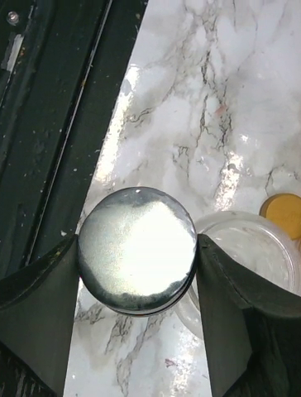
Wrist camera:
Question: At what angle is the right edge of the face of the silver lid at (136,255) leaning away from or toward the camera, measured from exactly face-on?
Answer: toward by 5°

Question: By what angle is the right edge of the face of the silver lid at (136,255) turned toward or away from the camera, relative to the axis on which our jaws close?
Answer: toward by 2°

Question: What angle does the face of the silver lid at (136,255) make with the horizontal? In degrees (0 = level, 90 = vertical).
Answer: 11°

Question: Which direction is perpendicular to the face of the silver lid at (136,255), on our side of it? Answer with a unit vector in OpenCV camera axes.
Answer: (-0.05, -0.28, -0.96)

